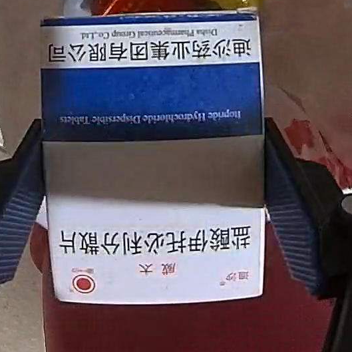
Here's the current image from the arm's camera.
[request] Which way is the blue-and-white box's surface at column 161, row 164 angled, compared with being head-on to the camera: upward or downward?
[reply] down
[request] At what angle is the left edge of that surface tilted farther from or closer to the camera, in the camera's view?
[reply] closer by 3°
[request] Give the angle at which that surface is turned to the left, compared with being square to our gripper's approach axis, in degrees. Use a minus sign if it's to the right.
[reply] -1
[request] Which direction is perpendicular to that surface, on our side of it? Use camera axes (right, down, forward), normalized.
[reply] x=0.08, y=0.23, z=-0.97
